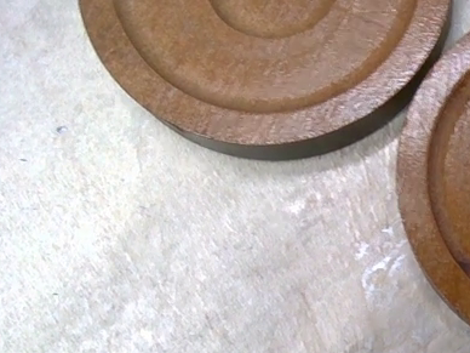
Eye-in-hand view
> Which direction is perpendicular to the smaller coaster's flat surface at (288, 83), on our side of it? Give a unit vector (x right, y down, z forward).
(-0.37, -0.39, -0.84)
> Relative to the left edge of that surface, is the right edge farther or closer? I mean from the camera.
Closer.
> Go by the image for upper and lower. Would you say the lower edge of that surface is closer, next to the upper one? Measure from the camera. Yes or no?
Yes.
